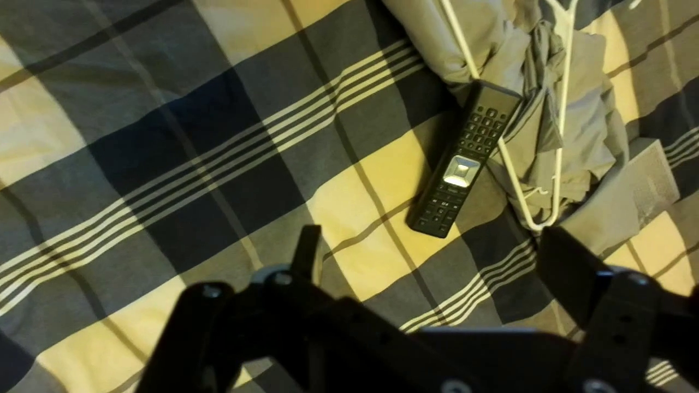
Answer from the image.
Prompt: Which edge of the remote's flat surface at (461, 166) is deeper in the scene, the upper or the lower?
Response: the lower edge

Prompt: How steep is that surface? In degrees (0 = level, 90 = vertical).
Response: 25°

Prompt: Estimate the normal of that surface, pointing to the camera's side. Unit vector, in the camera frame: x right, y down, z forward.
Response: x=0.00, y=0.47, z=-0.88

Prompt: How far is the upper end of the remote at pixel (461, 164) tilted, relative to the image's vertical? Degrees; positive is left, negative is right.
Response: -28

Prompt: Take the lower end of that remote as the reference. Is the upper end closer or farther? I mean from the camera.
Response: closer

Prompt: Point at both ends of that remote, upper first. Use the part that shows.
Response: (502, 87) and (424, 235)

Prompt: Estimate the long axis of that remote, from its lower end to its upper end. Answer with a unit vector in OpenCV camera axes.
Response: x=0.33, y=-0.83, z=-0.45

